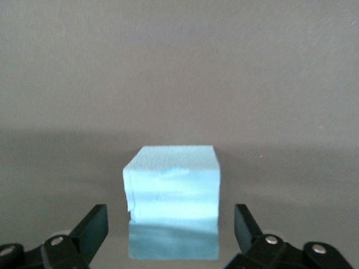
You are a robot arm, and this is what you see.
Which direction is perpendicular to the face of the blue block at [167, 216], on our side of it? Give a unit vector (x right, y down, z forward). x=-0.05, y=0.10, z=-0.99
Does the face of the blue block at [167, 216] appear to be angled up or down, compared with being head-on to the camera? down
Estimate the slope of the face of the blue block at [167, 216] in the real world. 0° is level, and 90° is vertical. 5 degrees
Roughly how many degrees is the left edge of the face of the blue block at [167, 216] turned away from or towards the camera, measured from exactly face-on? 7 degrees away from the camera
